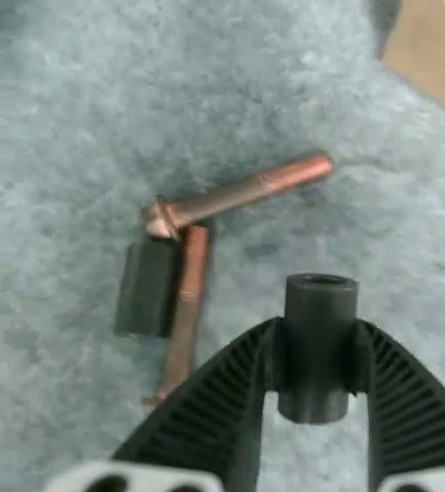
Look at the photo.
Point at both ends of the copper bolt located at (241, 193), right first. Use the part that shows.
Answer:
(331, 161) and (144, 227)
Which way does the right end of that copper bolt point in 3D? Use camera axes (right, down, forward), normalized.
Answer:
[0.93, -0.37, 0.02]
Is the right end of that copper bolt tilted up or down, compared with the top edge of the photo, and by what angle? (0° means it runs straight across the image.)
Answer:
19 degrees up
